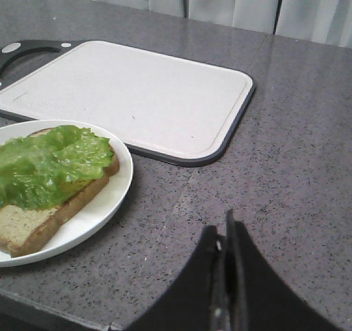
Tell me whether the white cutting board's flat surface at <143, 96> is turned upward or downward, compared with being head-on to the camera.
upward

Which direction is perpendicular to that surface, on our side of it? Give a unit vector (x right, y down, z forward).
(-0.01, -0.75, -0.66)

